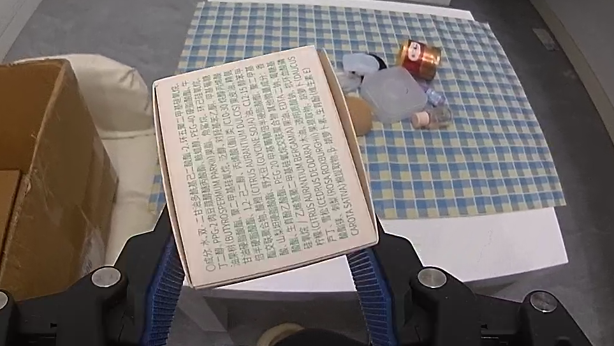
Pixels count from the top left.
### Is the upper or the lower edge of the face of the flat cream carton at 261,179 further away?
Upper

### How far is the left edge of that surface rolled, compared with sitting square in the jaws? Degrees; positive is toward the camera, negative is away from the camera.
-2

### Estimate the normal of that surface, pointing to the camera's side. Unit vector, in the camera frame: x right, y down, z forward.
[0.09, -0.19, -0.98]

